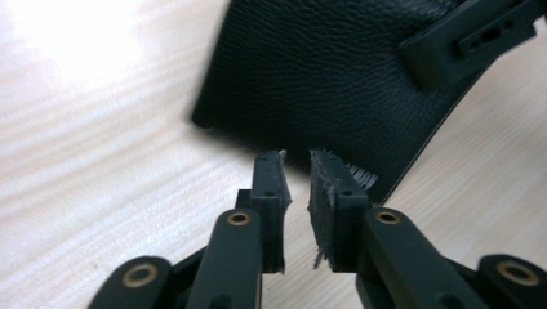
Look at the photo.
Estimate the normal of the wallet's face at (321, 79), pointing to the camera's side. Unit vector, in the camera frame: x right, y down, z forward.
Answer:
x=-0.17, y=0.38, z=-0.91
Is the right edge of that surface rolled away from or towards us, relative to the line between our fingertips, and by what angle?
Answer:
towards by 10°
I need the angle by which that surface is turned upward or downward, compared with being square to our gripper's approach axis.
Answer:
down by 5°
